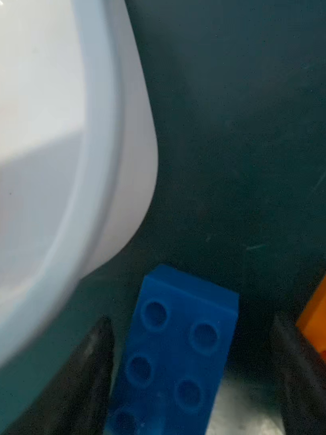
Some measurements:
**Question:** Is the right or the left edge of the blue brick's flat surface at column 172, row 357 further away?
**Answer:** the left edge

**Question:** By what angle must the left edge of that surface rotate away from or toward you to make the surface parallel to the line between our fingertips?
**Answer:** turn it 10 degrees toward me

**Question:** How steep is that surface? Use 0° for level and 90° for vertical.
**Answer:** 5 degrees

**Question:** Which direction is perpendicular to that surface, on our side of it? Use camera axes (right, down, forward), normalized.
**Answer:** (-0.25, -0.04, -0.97)

